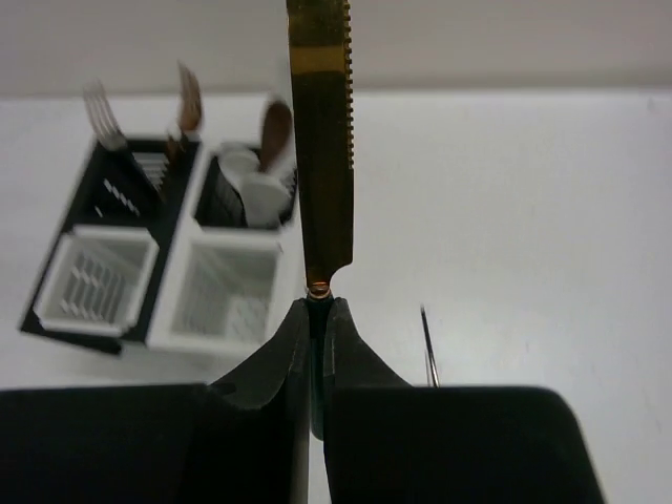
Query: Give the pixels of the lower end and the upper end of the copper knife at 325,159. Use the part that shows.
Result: 328,297 and 322,0
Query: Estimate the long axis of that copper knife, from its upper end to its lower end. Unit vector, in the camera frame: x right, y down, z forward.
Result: [0.01, 0.89, 0.46]
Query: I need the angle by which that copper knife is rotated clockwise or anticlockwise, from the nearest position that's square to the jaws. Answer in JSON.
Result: {"direction": "none", "degrees": 0}
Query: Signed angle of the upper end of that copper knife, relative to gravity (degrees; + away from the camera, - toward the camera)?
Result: 39
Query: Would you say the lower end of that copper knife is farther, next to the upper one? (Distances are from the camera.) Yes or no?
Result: yes
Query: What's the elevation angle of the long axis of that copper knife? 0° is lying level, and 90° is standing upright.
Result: 50 degrees
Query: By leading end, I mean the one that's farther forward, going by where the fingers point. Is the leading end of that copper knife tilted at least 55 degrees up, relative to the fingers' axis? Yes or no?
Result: yes
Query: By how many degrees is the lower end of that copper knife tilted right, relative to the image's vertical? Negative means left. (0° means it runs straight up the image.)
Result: 1
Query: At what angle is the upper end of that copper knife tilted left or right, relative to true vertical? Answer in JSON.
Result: {"direction": "right", "degrees": 14}
